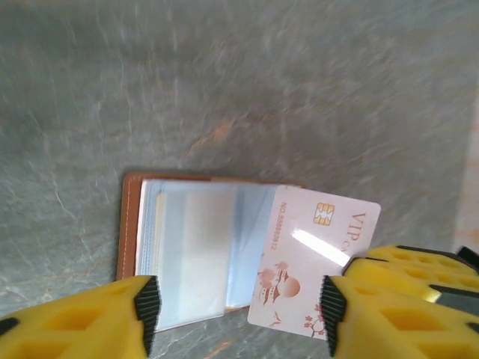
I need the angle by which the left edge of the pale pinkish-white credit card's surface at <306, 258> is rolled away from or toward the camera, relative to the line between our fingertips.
6 degrees away

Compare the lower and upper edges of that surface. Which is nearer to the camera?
upper

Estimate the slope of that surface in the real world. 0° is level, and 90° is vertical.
44 degrees

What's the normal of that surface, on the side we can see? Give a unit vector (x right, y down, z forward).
[-0.11, 0.13, -0.99]

